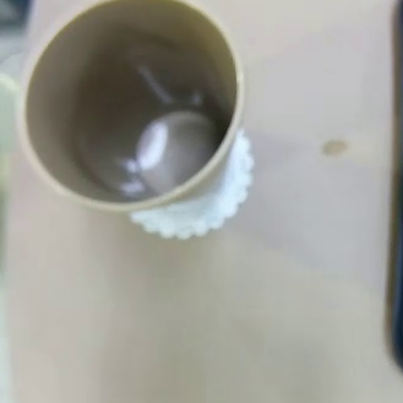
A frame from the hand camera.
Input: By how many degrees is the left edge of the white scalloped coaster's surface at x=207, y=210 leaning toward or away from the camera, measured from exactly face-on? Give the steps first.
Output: Normal (right, down, forward): (-0.07, -0.04, -1.00)
Result: 3° away
